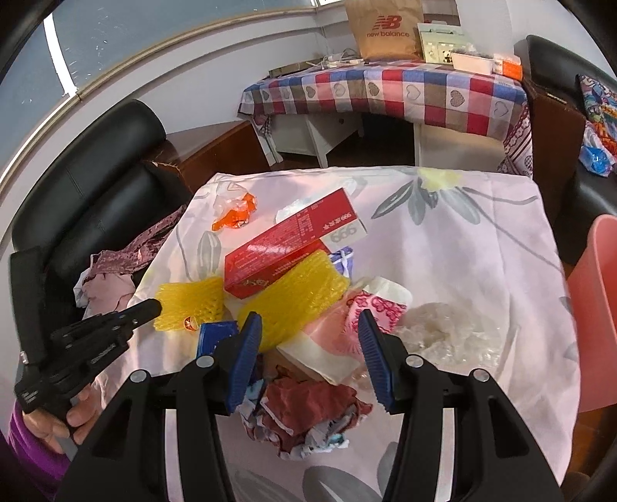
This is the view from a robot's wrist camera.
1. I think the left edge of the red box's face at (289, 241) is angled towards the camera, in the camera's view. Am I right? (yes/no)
No
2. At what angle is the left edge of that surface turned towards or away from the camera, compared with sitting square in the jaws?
Away from the camera by 29°
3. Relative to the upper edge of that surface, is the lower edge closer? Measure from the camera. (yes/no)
Yes
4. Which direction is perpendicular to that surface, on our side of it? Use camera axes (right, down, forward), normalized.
(-0.49, -0.44, -0.75)
